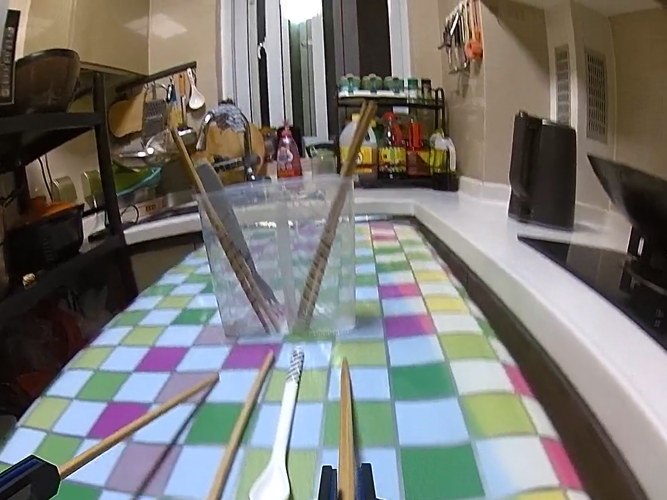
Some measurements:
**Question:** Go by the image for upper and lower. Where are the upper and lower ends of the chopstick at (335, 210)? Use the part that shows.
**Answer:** (371, 101) and (302, 323)

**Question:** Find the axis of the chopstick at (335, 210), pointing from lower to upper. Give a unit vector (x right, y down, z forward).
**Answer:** x=0.27, y=-0.92, z=-0.28

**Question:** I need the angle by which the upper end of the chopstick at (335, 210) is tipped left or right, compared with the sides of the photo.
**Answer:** 17° right

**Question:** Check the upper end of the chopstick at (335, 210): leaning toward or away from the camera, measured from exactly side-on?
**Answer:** Toward the camera

